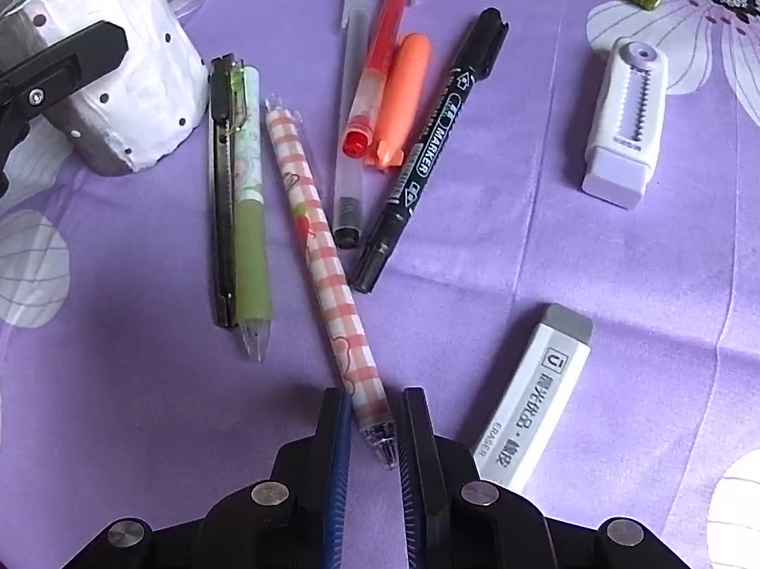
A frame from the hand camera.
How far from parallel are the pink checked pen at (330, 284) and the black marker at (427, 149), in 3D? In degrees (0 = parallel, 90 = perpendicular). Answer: 44 deg
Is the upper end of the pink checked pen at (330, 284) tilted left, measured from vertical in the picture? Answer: yes
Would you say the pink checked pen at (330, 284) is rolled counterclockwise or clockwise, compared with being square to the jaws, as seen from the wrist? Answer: counterclockwise
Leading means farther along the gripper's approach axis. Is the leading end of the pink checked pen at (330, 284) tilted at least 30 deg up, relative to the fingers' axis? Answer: yes
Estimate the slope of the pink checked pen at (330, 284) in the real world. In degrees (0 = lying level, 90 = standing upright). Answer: 1 deg
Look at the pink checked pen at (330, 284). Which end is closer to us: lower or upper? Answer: the lower end
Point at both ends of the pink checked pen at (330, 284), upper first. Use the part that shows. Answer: (273, 99) and (392, 468)
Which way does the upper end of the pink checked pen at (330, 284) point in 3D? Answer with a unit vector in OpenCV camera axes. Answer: x=-0.32, y=-0.86, z=0.39
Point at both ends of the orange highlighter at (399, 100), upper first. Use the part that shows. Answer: (417, 31) and (382, 169)
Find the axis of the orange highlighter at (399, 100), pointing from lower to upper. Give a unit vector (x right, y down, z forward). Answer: x=0.21, y=-0.93, z=0.29
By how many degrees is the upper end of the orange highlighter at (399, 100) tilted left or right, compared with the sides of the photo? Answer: right by 14 deg
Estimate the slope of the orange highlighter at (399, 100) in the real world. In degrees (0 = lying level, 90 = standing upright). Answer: 3 deg
